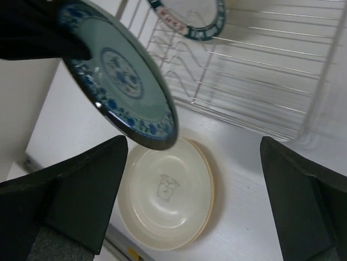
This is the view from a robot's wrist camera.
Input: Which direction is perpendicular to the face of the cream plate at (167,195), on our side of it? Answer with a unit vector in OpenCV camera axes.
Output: (-0.50, -0.18, -0.85)
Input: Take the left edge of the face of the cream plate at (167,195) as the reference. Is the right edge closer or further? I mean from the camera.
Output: Closer
